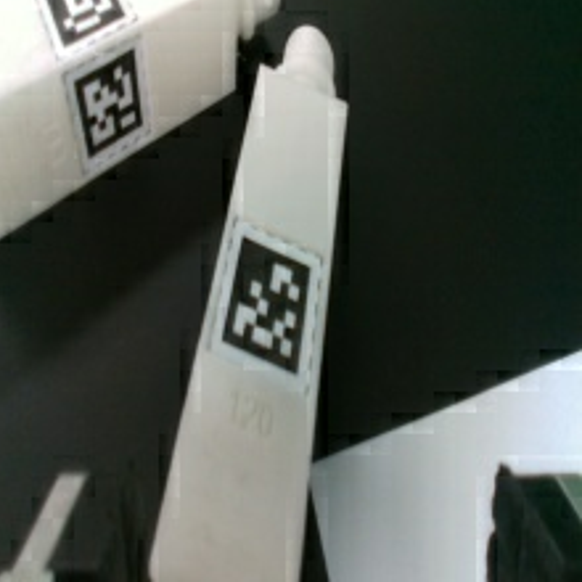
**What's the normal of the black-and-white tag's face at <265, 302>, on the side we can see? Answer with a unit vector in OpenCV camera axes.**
x=0.13, y=-0.54, z=-0.83

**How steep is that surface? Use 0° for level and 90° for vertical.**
2 deg

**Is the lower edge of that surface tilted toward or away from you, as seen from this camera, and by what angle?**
32 deg toward

